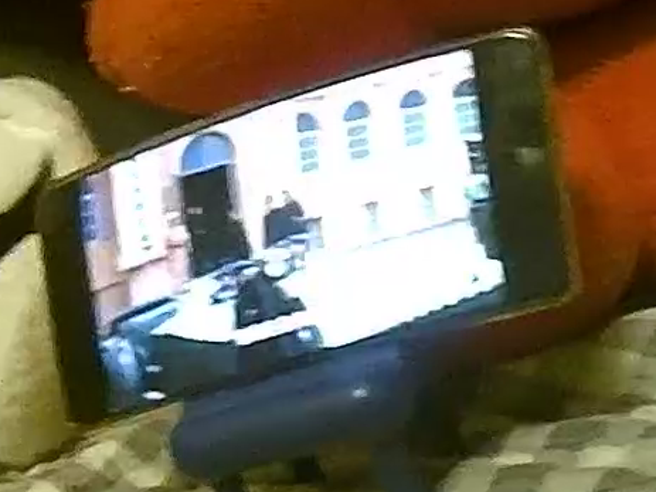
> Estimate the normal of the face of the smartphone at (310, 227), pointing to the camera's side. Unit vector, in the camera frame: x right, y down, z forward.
(-0.36, -0.08, -0.93)
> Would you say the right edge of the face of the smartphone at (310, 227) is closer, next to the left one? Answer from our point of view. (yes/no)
Yes.
